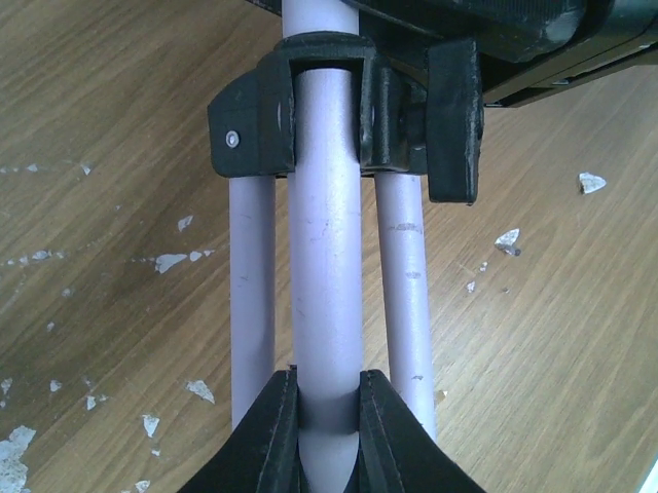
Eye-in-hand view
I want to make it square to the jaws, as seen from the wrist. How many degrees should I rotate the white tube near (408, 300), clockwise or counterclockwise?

turn it 4 degrees CW

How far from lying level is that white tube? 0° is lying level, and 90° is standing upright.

6 degrees

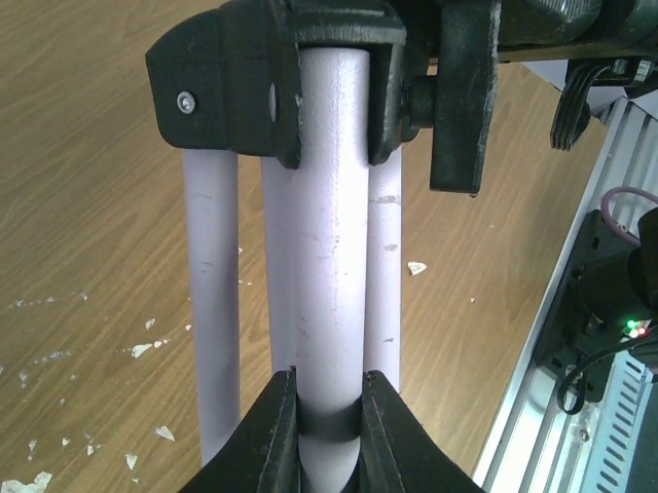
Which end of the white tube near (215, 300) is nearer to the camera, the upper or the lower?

upper

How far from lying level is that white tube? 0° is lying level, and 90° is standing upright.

35 degrees

